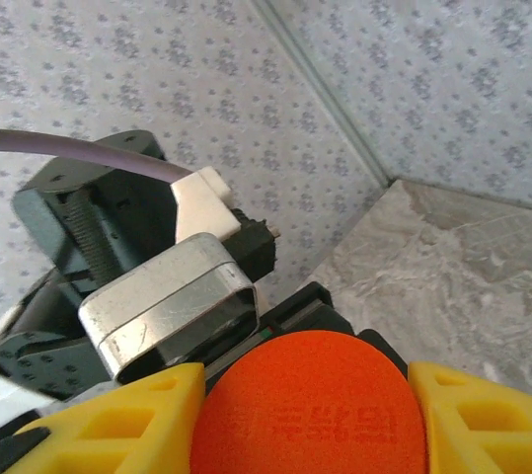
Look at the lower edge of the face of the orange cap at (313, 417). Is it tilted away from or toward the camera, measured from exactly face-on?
Toward the camera.
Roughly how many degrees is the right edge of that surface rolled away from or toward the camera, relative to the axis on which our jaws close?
8° toward the camera.
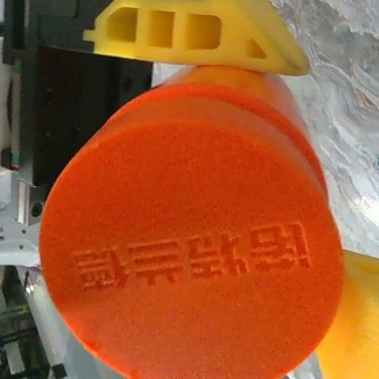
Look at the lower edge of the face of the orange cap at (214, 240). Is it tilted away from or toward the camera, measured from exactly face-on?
Away from the camera.
